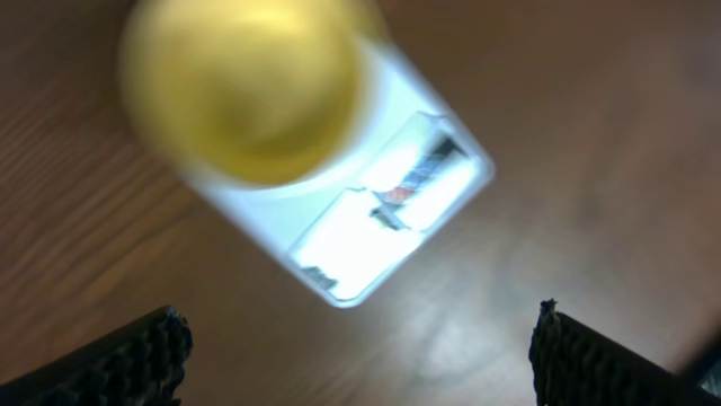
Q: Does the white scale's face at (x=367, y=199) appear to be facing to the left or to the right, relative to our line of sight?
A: To the right.
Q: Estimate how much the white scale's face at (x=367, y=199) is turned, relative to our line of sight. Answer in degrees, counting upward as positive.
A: -9
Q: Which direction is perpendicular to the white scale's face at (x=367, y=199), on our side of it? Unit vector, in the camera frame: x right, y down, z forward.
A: [0.13, 0.16, -0.98]
